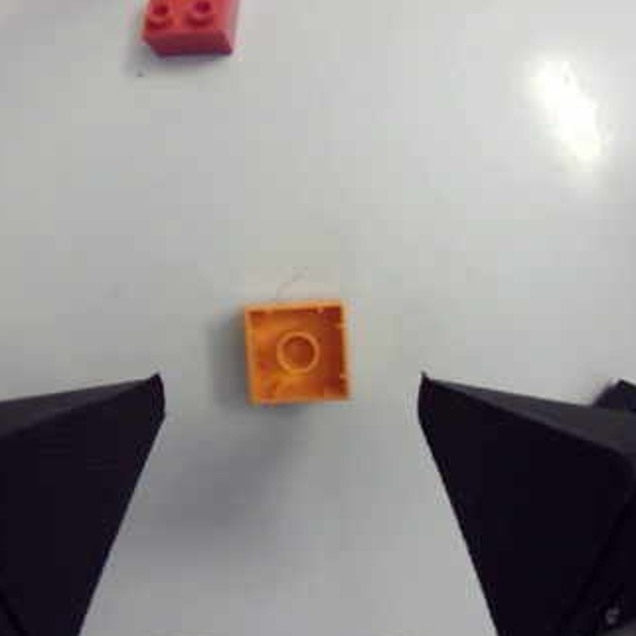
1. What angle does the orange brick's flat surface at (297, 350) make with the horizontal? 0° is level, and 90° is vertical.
2 deg
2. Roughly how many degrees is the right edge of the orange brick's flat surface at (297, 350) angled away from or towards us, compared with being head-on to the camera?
towards by 2 deg
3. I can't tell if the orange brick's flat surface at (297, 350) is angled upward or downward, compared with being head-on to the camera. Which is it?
down
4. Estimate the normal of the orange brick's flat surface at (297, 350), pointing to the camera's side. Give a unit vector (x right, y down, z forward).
x=0.01, y=0.11, z=-0.99
